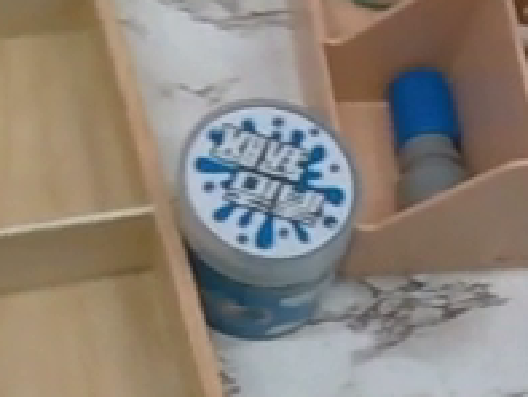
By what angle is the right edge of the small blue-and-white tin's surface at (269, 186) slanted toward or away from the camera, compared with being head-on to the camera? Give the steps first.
Normal (right, down, forward): x=0.12, y=-0.47, z=-0.87
Result: 8° away from the camera
